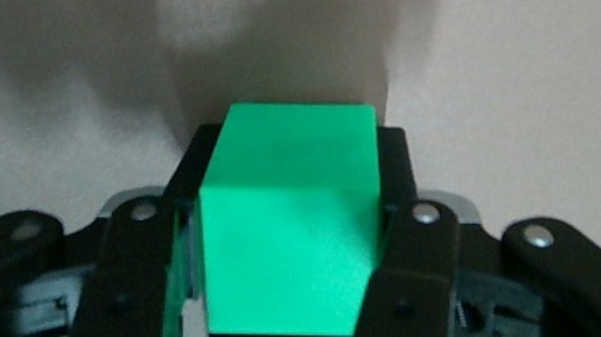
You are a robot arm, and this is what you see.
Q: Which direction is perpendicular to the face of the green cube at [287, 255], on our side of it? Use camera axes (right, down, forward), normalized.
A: (-0.06, 0.45, -0.89)
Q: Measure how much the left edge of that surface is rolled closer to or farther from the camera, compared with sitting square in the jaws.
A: 0 degrees.
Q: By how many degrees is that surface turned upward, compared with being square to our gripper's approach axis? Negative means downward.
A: -3
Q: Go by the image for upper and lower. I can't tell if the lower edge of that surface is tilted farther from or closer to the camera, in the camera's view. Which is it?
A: Farther.
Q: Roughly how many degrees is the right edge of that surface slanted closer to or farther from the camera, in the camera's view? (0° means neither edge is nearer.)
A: Closer by 5 degrees.
